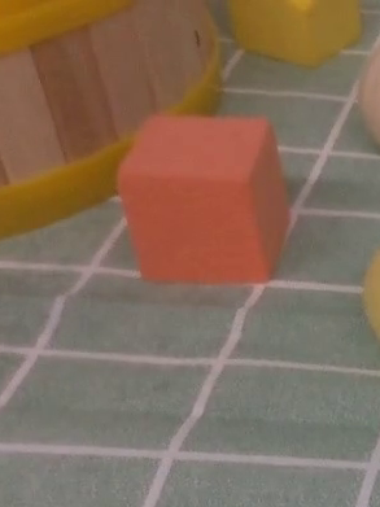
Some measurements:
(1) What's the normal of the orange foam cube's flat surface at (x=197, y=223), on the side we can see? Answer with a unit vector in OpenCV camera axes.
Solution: (-0.21, 0.56, -0.80)
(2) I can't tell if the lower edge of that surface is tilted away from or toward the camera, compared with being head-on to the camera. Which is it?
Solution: Away
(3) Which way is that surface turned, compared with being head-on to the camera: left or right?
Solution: Left
